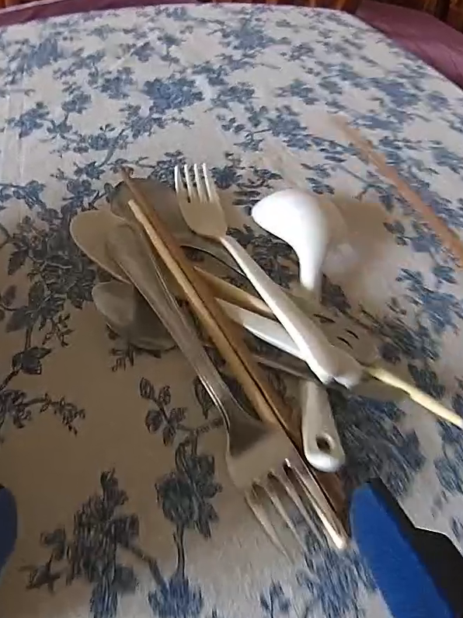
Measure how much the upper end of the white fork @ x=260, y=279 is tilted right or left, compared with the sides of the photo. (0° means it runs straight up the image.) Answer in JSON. {"direction": "left", "degrees": 39}
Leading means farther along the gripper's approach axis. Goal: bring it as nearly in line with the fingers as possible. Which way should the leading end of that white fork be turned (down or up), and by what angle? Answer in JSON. {"turn": "down", "degrees": 33}
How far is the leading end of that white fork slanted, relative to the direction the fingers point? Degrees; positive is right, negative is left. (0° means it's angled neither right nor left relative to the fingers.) -26
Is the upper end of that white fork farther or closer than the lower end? farther
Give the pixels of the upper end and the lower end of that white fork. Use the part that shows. x=169, y=173 and x=347, y=390
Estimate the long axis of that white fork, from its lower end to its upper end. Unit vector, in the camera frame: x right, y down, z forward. (-0.44, -0.63, 0.64)
